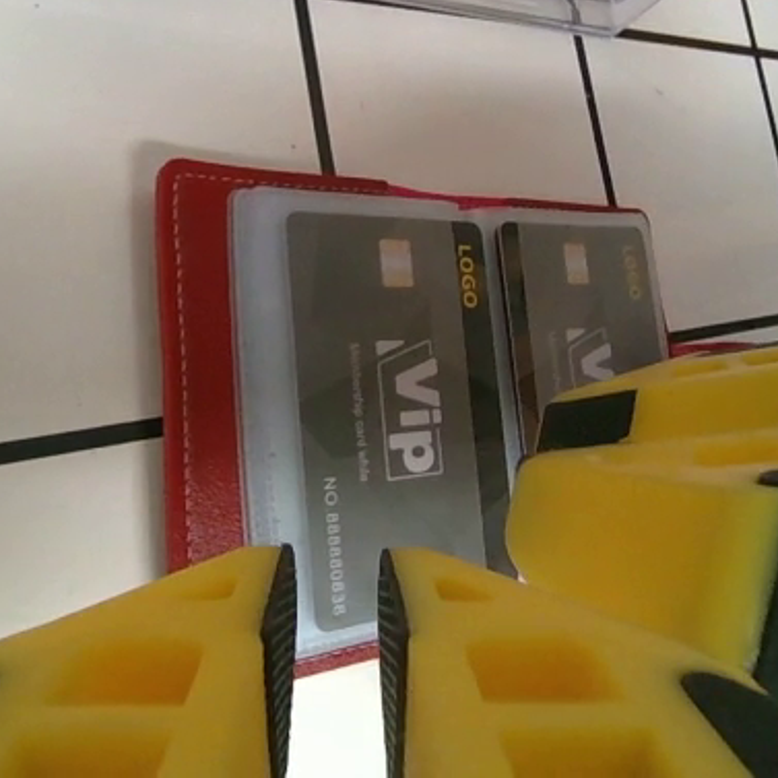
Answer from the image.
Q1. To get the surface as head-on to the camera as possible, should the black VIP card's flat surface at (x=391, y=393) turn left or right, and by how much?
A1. Turn it left by 32 degrees

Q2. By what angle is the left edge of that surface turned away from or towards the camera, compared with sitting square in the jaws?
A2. Towards by 28 degrees

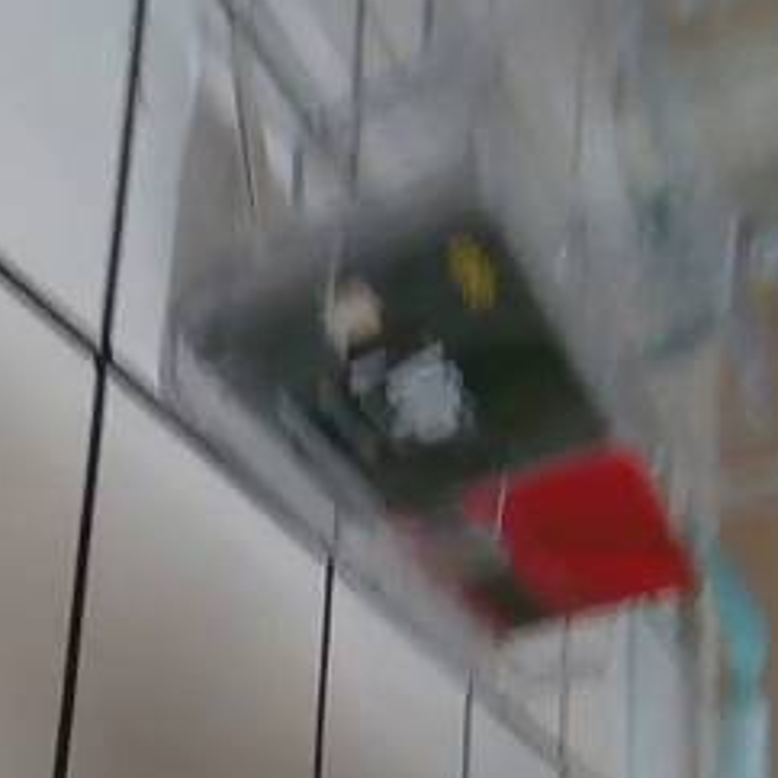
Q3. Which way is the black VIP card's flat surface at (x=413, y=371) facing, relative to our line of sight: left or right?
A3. Right

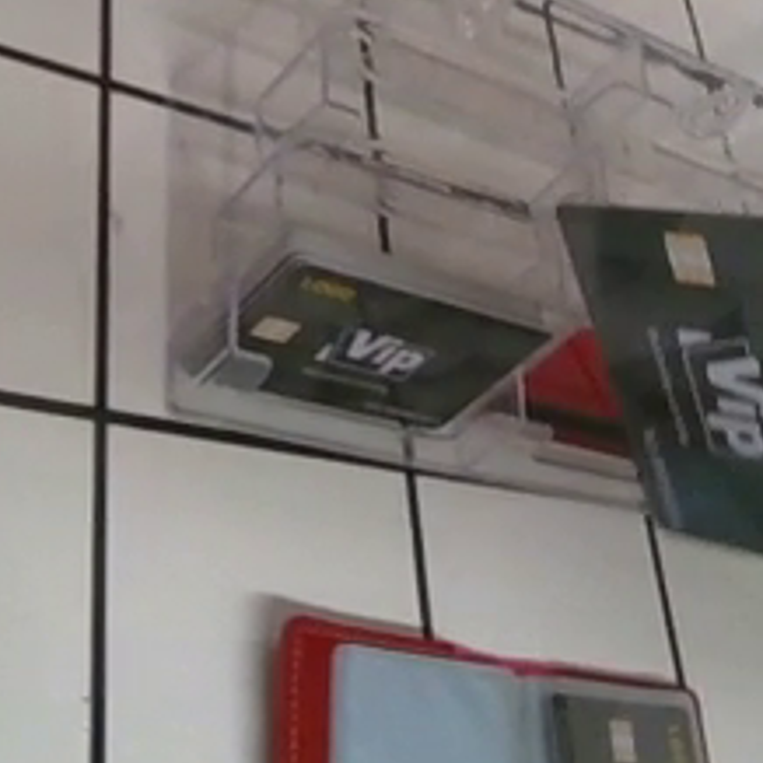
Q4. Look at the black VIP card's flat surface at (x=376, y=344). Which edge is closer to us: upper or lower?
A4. Upper

